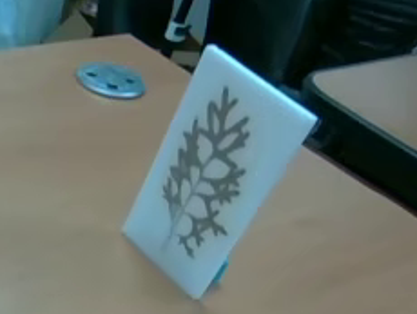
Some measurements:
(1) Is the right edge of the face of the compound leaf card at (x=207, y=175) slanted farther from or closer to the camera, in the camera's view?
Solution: Closer.
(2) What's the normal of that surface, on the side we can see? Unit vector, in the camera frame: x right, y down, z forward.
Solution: x=-0.66, y=0.04, z=-0.75
